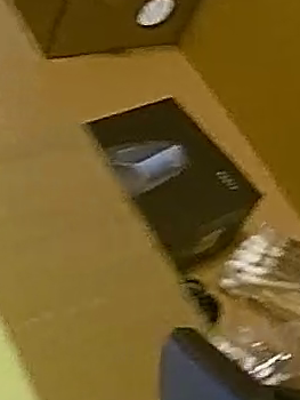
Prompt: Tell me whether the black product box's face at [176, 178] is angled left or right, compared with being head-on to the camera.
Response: right

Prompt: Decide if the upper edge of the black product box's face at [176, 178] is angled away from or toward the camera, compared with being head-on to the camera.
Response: away

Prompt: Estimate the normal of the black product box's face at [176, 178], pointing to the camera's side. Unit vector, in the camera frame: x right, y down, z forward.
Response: [0.40, -0.61, -0.68]

